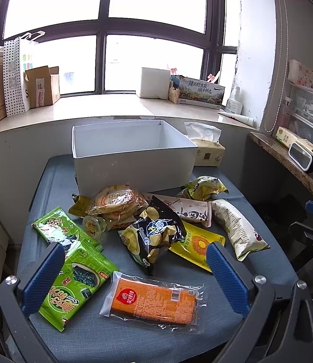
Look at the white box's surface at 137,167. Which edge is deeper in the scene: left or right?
the right edge
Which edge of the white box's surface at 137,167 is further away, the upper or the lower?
the lower edge
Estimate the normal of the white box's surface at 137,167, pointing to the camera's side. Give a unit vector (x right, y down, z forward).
[0.41, 0.58, -0.71]
